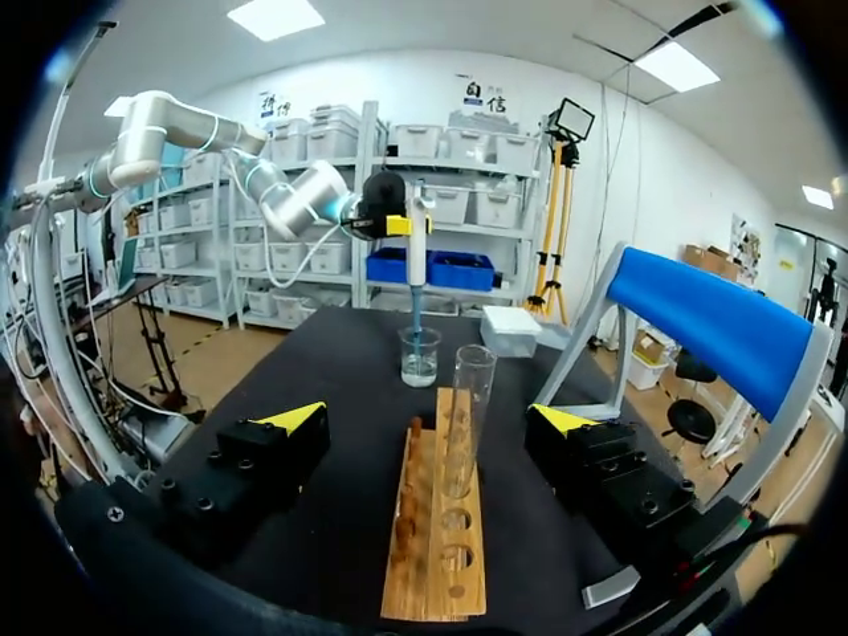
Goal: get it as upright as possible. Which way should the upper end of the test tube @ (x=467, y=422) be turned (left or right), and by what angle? Turn it right by 2°
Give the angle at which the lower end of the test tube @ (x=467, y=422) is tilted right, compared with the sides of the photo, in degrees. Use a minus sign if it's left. -8
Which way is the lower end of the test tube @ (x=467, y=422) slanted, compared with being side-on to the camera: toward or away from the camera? Away
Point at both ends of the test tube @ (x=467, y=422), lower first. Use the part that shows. (x=455, y=498) and (x=476, y=345)
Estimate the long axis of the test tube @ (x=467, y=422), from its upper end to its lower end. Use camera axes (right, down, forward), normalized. x=-0.01, y=0.93, z=0.38
